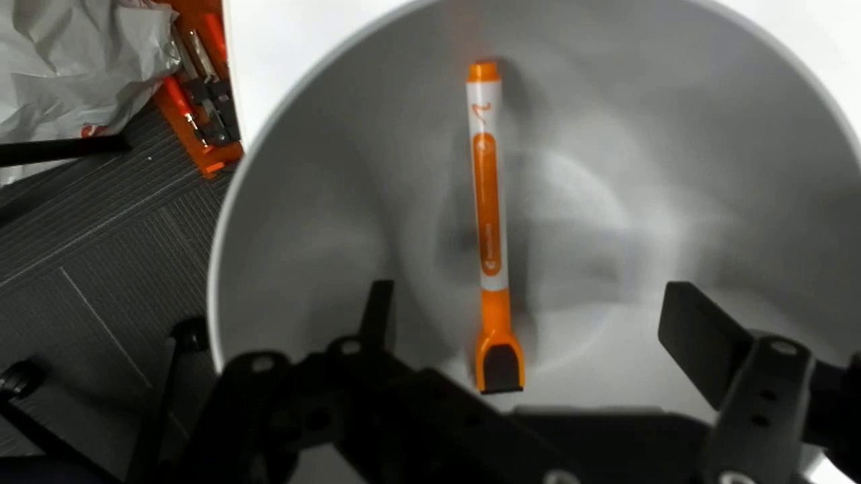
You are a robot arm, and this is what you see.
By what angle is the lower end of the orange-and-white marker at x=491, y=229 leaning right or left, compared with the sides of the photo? 4° right
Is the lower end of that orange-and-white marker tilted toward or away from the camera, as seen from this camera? away from the camera
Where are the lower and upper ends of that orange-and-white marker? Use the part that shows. x=502, y=393 and x=479, y=62
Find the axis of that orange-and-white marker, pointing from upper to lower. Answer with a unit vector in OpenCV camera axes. x=0.11, y=0.90, z=0.42
